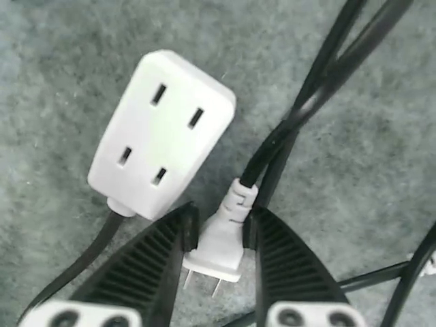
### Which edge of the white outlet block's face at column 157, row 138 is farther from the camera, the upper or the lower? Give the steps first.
Normal (right, down, forward): x=-0.14, y=0.34, z=-0.93
Result: lower

